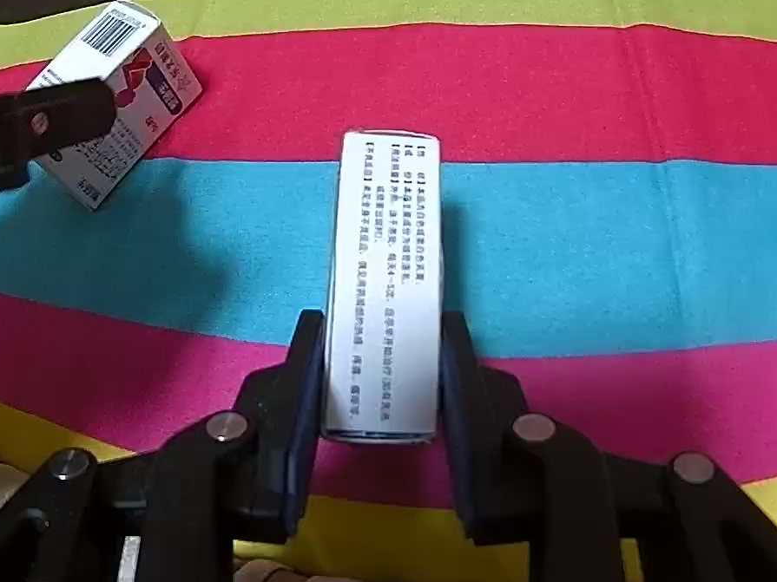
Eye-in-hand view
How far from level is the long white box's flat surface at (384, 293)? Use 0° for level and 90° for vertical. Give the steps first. Normal (right, down, forward): [0.05, -0.29, -0.96]
Up: [-0.13, -0.34, -0.93]
Result: 11°
